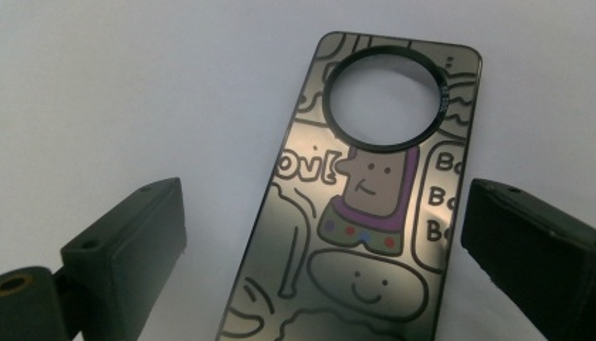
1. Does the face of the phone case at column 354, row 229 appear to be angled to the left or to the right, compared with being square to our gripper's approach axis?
left
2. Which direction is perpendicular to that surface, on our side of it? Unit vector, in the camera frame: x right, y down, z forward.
(-0.19, -0.32, -0.93)
